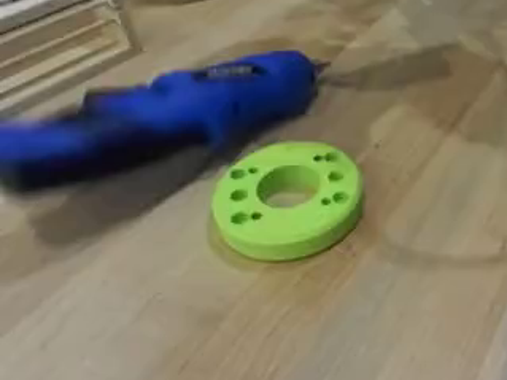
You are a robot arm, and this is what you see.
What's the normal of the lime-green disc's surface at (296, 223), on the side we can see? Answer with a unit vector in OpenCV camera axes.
(-0.19, -0.70, -0.69)
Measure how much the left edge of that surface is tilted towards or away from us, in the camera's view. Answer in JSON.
{"direction": "away", "degrees": 12}
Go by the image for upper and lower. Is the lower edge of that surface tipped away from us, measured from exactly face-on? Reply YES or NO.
NO
